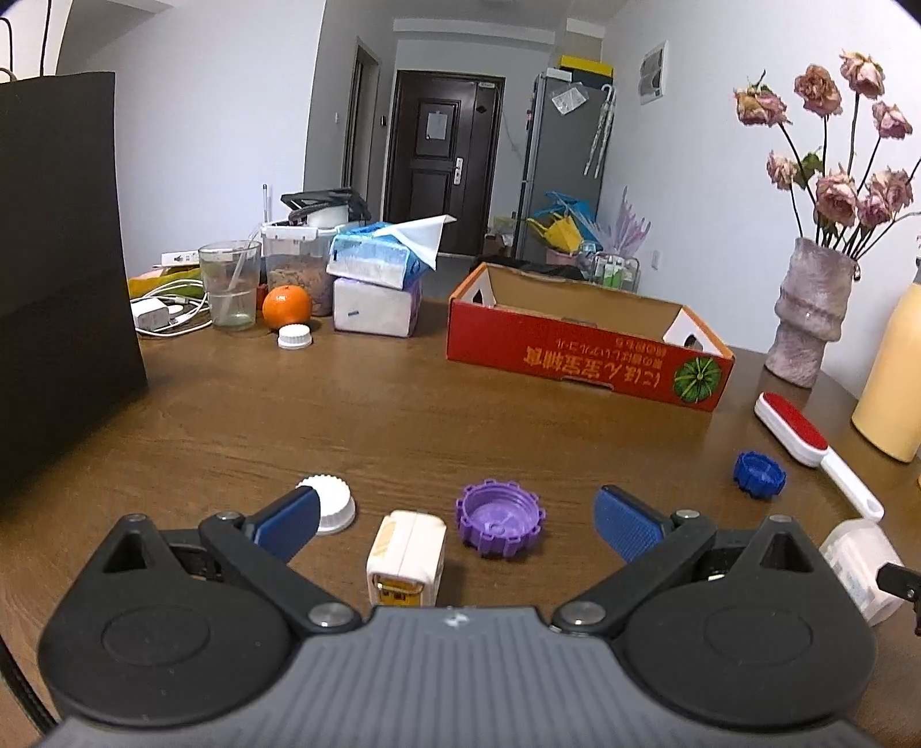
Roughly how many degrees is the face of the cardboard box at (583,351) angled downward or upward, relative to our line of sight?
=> down by 24 degrees
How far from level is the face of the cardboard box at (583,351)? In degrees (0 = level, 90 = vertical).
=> 88 degrees
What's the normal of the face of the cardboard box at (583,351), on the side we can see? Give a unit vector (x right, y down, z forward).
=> (-0.21, 0.45, -0.87)
